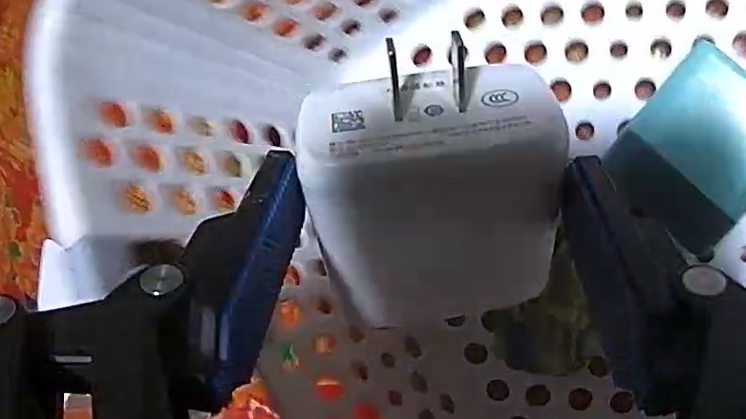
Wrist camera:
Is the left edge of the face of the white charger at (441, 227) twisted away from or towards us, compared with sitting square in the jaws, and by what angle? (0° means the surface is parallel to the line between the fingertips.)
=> towards by 6 degrees
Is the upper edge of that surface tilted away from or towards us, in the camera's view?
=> towards
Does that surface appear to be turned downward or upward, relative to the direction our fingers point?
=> down
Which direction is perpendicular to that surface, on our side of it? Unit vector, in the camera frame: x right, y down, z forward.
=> (0.02, 0.71, -0.71)
